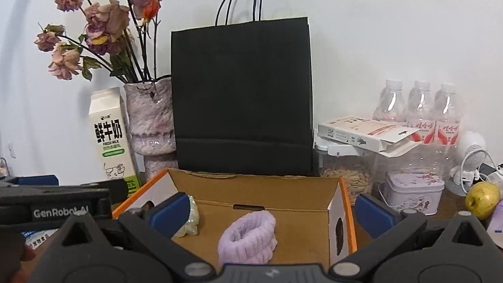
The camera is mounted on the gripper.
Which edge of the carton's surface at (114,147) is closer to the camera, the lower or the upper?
The upper edge.

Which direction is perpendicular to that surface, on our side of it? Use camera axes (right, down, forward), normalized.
[0.37, 0.27, -0.89]

